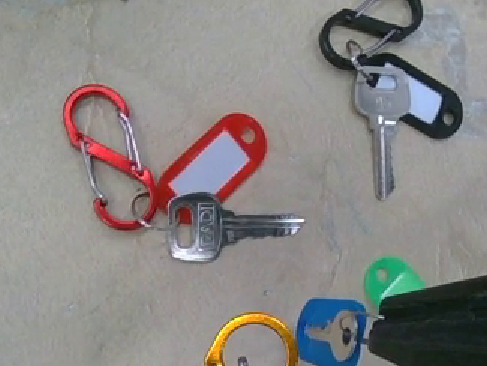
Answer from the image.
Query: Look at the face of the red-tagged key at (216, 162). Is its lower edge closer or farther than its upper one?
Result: Closer
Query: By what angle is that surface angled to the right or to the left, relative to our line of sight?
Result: Right by 17 degrees
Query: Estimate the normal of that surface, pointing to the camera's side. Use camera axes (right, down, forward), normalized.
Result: x=0.33, y=-0.13, z=-0.93
